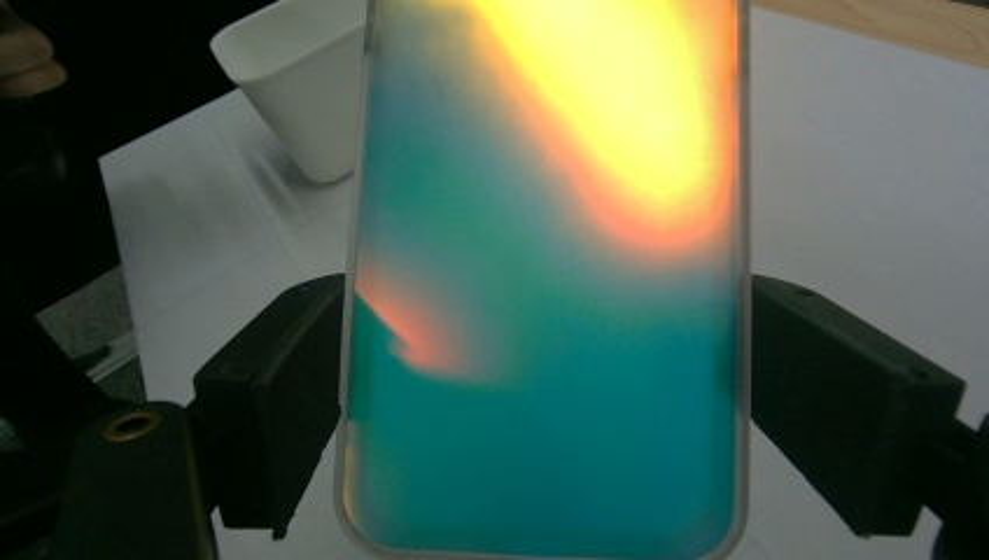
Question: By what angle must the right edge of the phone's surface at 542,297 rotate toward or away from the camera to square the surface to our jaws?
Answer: Turn it toward the camera by 1 degree

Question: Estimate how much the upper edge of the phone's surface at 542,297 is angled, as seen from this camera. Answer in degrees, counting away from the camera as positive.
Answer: 2

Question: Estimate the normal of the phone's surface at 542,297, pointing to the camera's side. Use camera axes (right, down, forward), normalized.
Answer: x=0.02, y=-0.08, z=-1.00

